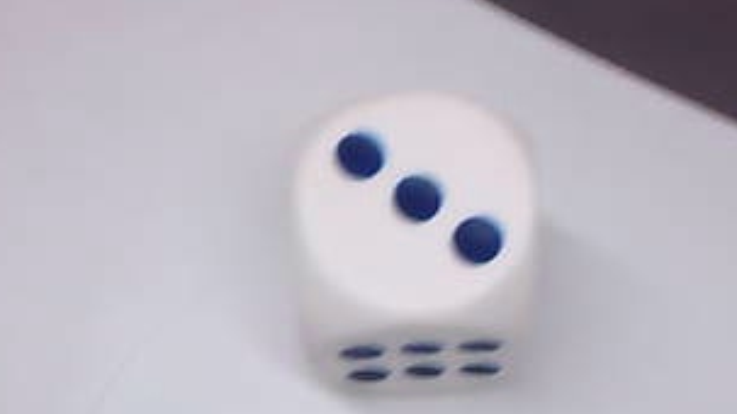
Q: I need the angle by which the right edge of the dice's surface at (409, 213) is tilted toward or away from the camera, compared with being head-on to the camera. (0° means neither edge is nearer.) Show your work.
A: Normal (right, down, forward): (-0.07, -0.41, -0.91)
Result: Toward by 2°.
